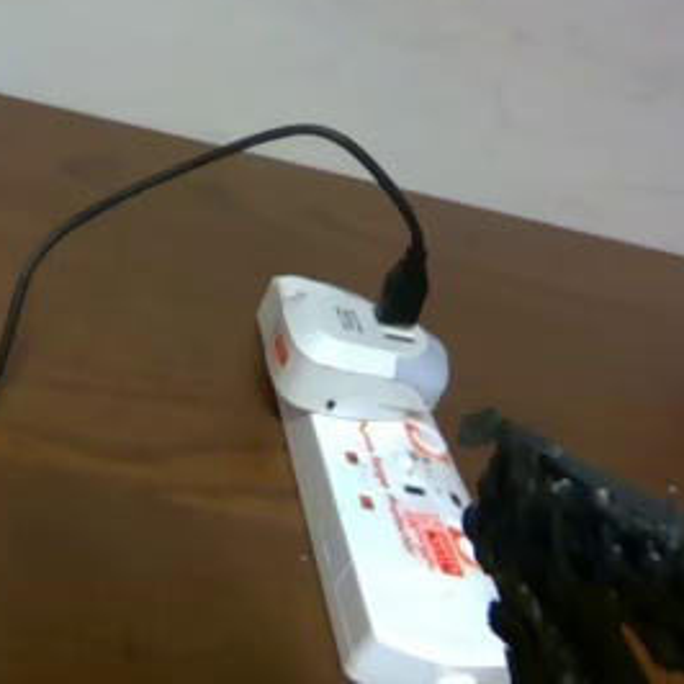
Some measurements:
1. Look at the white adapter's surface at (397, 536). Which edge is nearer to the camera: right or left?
Left
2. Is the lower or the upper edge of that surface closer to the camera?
Lower
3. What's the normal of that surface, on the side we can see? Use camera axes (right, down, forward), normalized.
(0.34, -0.77, -0.54)
